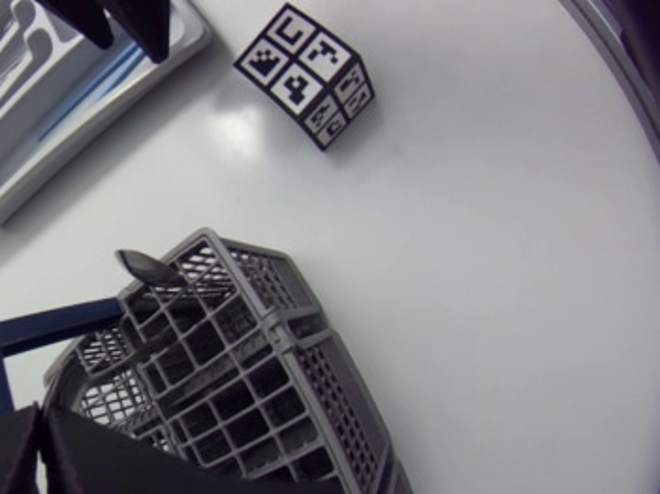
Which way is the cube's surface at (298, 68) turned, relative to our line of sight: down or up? up
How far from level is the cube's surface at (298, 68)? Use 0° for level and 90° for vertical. 1°
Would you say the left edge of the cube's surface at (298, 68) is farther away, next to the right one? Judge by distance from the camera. yes
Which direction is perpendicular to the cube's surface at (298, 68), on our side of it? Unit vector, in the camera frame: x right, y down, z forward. x=-0.21, y=-0.08, z=-0.98
